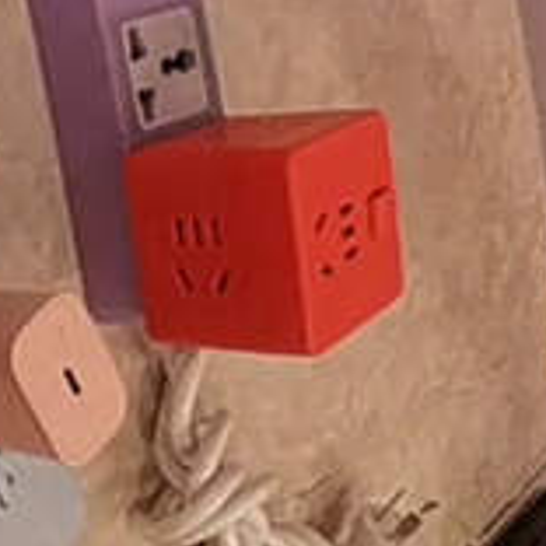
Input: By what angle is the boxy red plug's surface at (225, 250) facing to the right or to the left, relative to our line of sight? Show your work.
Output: Normal (right, down, forward): [-0.52, 0.32, -0.79]
Result: 36° left
